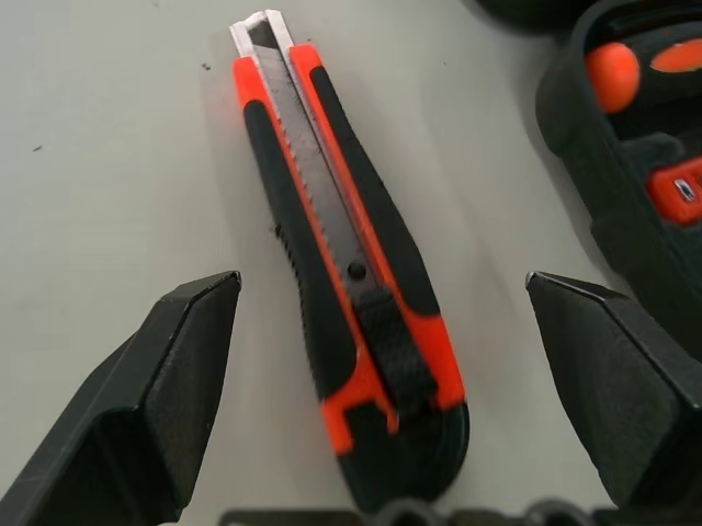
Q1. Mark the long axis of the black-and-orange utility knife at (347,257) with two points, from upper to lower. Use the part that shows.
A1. (262,11) and (429,499)

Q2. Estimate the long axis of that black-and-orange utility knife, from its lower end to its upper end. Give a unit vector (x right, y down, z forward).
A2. [-0.31, -0.91, 0.28]

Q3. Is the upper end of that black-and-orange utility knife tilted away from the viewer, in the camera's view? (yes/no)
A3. Yes.

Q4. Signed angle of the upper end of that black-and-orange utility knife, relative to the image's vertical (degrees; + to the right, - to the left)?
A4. -19

